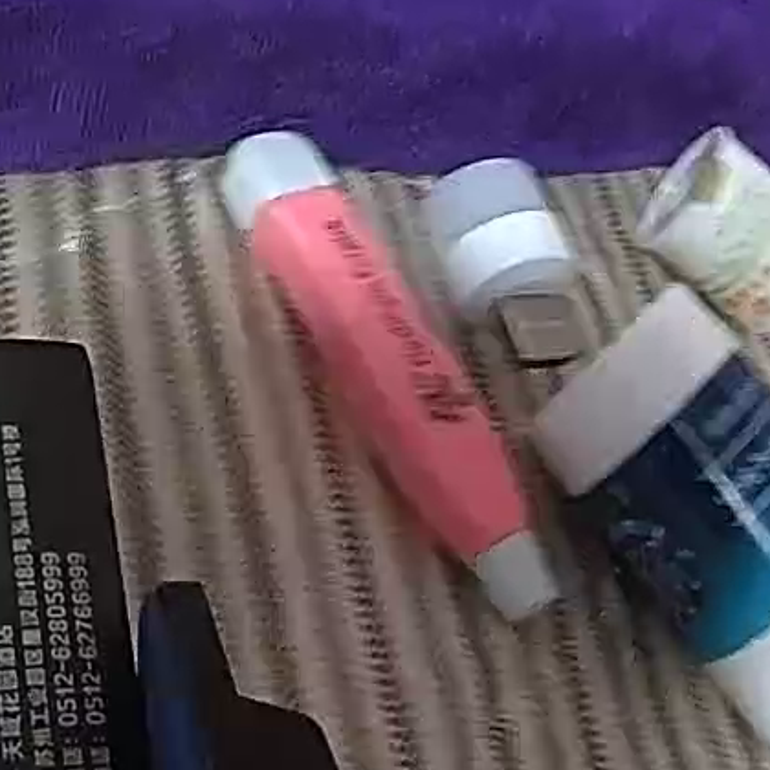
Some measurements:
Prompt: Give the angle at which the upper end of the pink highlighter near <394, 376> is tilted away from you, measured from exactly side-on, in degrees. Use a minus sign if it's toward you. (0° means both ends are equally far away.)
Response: 14

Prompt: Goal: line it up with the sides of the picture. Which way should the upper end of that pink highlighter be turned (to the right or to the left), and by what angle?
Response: turn it 33° right

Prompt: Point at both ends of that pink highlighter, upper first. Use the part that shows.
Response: <238, 143> and <539, 615>

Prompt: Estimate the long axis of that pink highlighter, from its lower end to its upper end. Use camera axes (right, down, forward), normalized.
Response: (-0.53, -0.82, 0.23)

